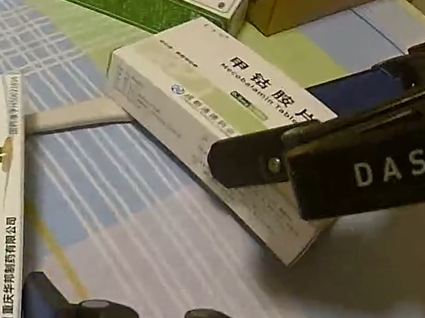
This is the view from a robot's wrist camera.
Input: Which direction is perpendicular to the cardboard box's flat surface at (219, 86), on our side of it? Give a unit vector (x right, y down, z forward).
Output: x=0.27, y=-0.64, z=-0.72
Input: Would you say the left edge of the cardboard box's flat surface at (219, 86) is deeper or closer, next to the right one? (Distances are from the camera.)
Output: Closer.
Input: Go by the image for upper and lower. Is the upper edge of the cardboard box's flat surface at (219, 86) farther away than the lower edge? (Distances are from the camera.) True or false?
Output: True.
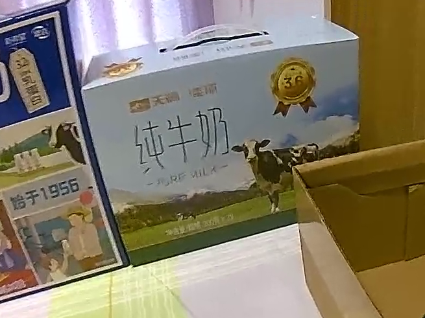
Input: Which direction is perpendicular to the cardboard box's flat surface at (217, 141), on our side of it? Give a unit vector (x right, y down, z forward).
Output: x=0.16, y=0.40, z=-0.90
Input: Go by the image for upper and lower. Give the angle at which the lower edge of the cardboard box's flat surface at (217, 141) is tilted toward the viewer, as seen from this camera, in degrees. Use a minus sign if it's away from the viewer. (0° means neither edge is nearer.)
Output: -22
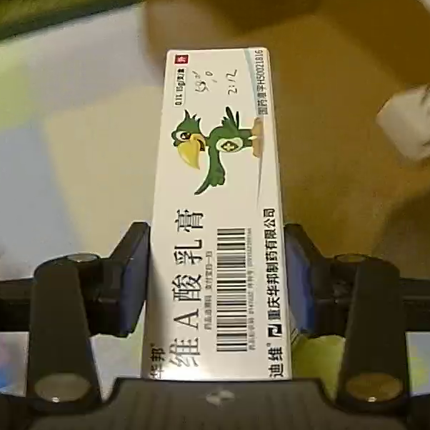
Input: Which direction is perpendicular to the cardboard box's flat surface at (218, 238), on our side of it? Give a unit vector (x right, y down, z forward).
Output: x=-0.02, y=-0.45, z=-0.89
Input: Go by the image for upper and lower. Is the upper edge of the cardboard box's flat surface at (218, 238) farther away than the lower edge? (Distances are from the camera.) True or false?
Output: True.
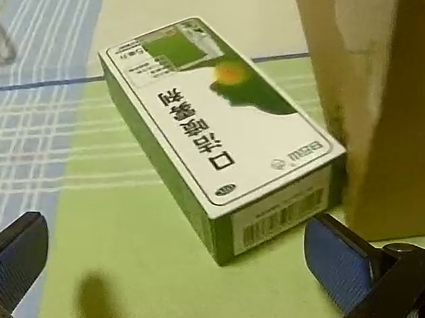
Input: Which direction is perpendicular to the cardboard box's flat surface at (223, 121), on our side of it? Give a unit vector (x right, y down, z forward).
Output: x=-0.09, y=-0.66, z=-0.74
